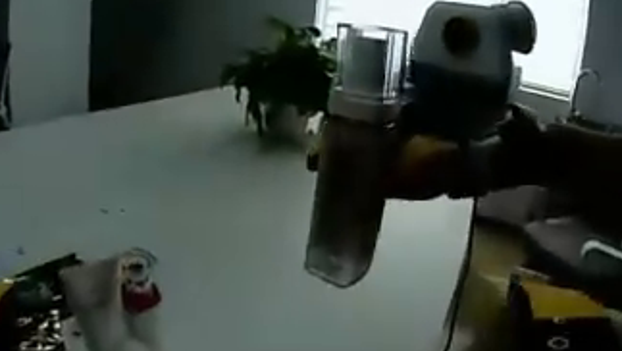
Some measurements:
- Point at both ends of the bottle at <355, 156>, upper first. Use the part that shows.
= <374, 26> and <329, 284>
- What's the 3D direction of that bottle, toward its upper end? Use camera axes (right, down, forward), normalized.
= [0.14, -0.94, -0.29]
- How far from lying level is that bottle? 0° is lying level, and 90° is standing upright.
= 84°.
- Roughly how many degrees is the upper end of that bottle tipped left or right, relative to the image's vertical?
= Right by 10°.
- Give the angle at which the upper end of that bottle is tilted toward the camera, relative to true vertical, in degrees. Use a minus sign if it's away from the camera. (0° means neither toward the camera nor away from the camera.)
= -6
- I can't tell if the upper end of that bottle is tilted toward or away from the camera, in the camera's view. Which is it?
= Toward the camera.
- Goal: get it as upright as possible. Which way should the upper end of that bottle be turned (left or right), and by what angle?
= 0°.
